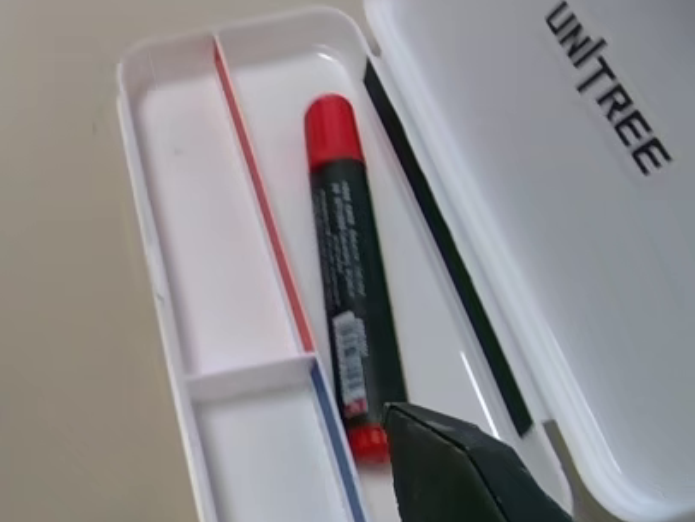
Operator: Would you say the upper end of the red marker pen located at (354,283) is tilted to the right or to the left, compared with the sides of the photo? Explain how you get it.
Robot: Ends: upper (326,96); lower (380,462)
Result: to the left
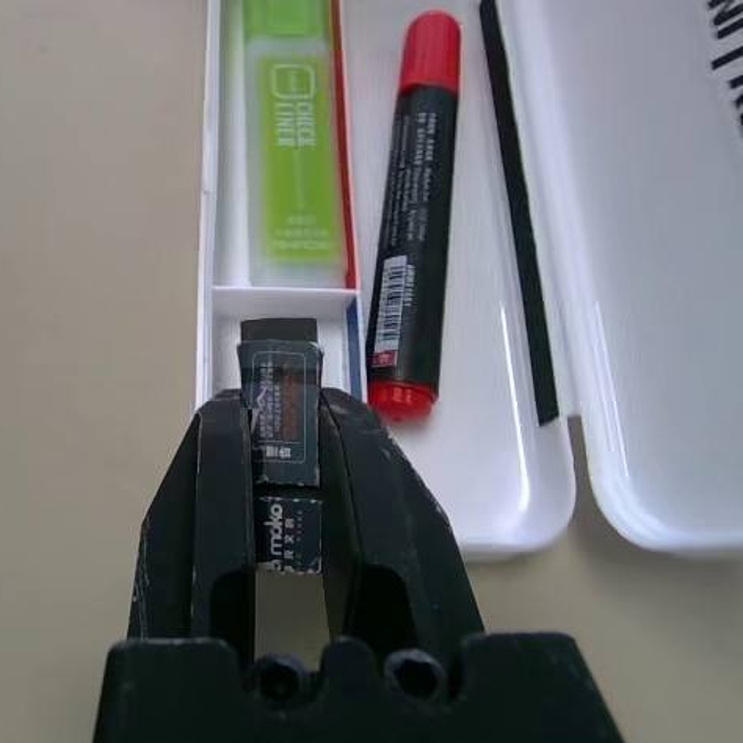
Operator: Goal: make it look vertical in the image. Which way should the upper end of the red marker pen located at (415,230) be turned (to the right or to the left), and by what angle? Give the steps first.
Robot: Ends: upper (435,11); lower (398,419)
Result: turn it to the left by 5°
